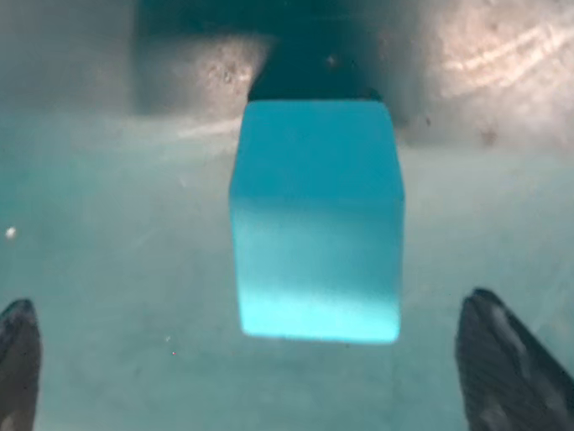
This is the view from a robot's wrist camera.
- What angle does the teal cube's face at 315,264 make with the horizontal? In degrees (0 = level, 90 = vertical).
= 5 degrees
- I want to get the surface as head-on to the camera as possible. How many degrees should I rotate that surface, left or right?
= turn it 1 degree right
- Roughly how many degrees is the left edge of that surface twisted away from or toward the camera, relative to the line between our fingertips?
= 7 degrees away
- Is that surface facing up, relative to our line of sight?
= no
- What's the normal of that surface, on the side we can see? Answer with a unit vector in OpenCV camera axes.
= [-0.05, 0.61, -0.79]
